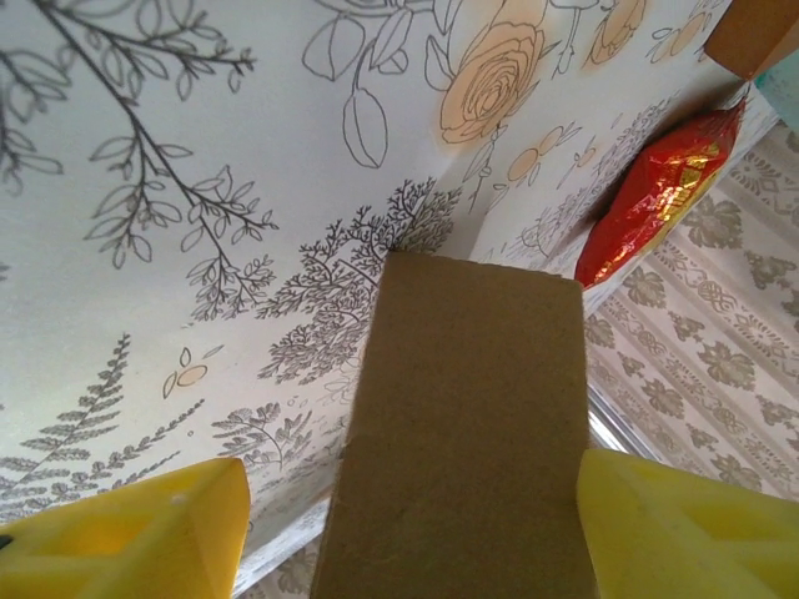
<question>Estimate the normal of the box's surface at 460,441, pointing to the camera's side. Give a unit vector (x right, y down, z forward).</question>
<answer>x=0.05, y=-0.48, z=-0.88</answer>
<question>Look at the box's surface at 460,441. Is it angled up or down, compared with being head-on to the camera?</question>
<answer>Up</answer>
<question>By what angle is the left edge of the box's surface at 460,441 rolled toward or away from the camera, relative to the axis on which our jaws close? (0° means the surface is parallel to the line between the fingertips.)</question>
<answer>Toward by 4 degrees</answer>
